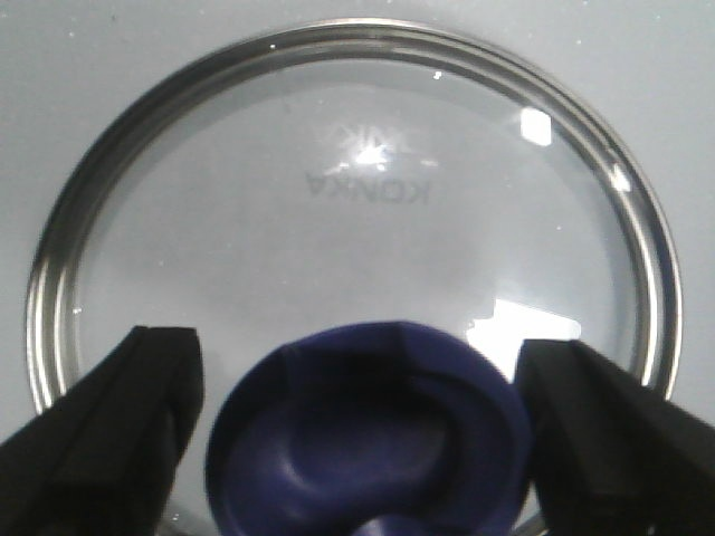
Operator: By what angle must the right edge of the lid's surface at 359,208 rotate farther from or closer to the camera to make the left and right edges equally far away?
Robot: turn it closer to the camera by 2°
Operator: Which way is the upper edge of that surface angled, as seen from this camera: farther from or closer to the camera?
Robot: closer
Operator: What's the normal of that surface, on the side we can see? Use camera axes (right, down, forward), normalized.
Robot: x=0.04, y=0.25, z=-0.97
